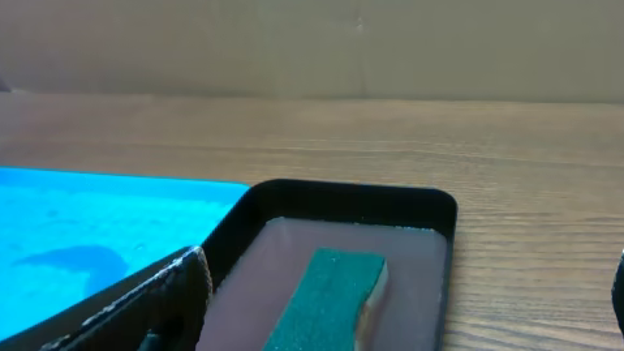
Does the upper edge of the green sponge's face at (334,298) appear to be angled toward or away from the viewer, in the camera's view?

Away.

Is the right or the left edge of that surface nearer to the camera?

Right.

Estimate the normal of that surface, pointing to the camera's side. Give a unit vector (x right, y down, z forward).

x=-0.12, y=-0.84, z=-0.52

